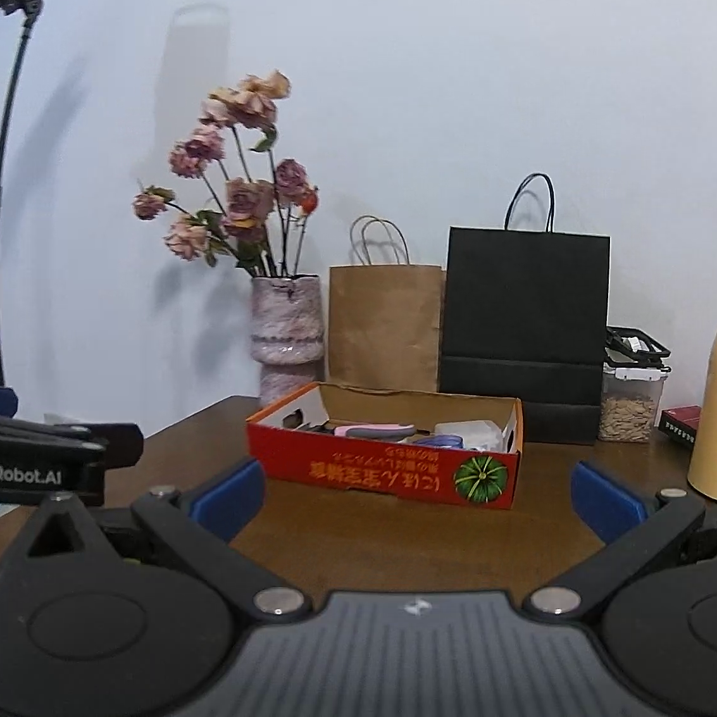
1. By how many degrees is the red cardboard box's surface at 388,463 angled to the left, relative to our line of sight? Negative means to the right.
16
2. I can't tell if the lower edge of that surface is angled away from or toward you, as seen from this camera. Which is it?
Away from me
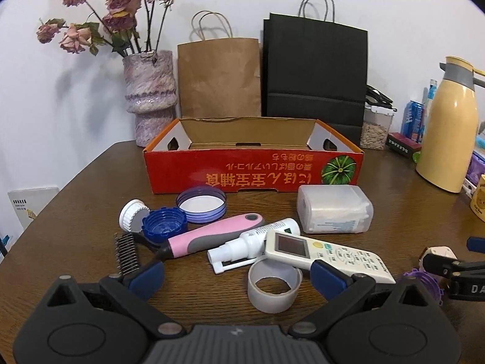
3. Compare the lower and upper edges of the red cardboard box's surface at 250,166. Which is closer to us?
The upper edge
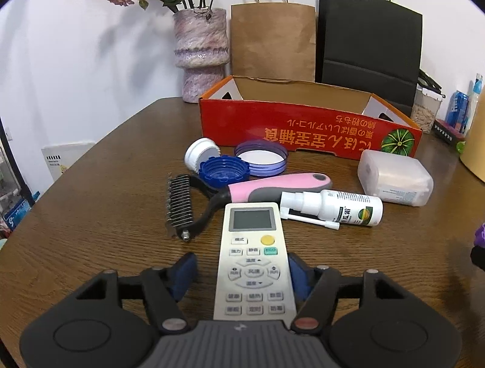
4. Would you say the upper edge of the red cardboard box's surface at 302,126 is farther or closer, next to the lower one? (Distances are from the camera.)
Closer
